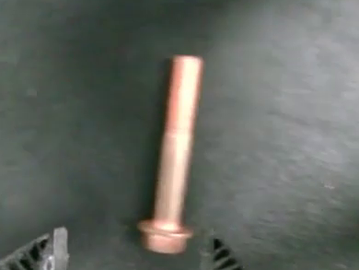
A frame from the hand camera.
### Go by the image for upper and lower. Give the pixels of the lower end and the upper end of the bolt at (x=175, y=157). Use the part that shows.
(x=161, y=253) and (x=189, y=55)

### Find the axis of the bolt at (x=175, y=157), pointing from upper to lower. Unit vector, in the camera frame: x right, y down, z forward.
[-0.13, 0.99, 0.03]

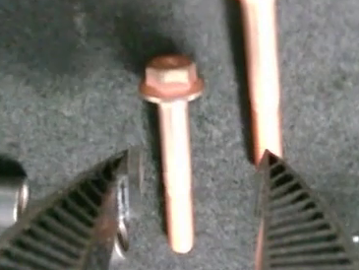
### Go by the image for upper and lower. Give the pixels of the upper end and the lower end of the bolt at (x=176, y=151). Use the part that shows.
(x=169, y=55) and (x=183, y=252)

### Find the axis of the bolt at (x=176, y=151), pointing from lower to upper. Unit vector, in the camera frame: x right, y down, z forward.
[-0.05, -0.85, -0.53]

